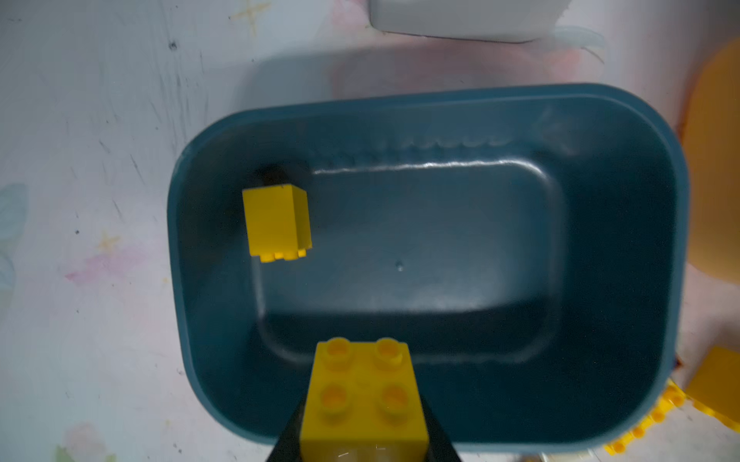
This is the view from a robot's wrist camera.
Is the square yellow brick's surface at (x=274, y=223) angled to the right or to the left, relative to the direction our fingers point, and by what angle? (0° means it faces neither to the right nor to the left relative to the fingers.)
6 degrees to the left
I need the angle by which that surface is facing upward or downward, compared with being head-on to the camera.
2 degrees downward
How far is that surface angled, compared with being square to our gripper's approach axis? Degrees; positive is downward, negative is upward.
-20
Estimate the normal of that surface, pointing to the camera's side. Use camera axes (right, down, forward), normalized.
[-0.05, 0.05, -1.00]
